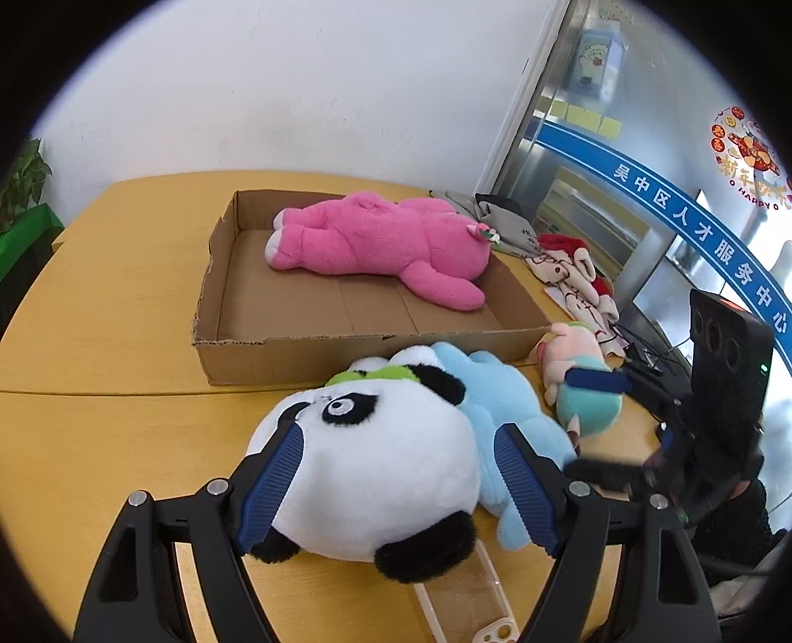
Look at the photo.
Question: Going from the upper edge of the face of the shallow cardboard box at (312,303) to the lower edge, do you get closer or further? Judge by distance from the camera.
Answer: closer

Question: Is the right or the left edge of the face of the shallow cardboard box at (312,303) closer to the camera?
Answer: the left edge

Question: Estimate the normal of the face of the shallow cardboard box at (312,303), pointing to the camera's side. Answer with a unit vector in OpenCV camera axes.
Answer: (0.30, -0.72, -0.63)

